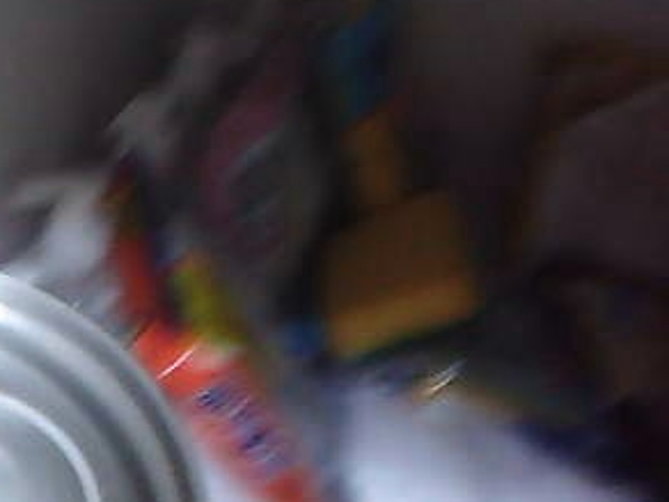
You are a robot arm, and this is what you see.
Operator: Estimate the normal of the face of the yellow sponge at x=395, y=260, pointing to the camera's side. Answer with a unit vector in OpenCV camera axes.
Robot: (-0.36, -0.81, -0.47)
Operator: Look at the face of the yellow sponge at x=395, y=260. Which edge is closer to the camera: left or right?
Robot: right
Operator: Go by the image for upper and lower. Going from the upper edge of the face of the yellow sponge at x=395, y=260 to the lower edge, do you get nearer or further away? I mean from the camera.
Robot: nearer
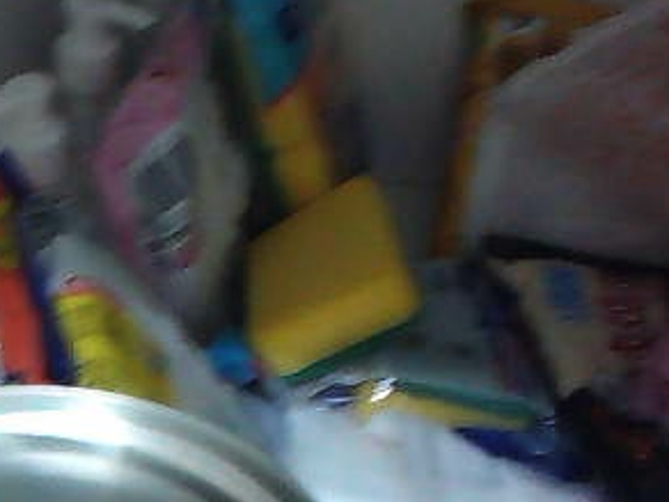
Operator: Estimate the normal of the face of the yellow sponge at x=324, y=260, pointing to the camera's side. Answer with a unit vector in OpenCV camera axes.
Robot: (-0.40, -0.77, -0.49)
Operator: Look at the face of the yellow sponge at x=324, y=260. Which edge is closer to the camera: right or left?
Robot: right
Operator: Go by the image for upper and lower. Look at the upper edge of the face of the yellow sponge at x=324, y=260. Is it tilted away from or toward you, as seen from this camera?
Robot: away
